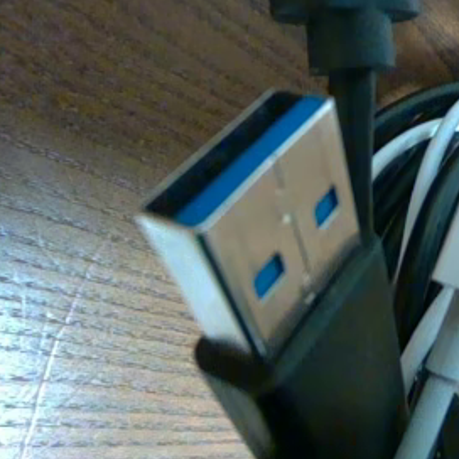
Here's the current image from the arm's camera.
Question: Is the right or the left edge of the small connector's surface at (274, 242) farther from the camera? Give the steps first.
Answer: Normal (right, down, forward): [0.64, 0.21, -0.74]
Result: the right edge

